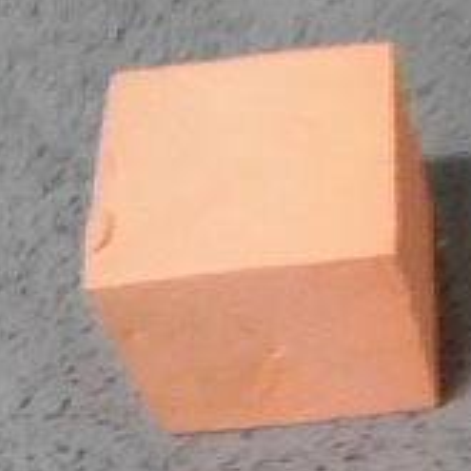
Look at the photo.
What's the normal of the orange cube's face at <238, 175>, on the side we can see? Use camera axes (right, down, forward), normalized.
[-0.25, -0.62, -0.75]
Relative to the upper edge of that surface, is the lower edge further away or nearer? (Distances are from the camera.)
Nearer
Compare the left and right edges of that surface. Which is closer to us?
The right edge
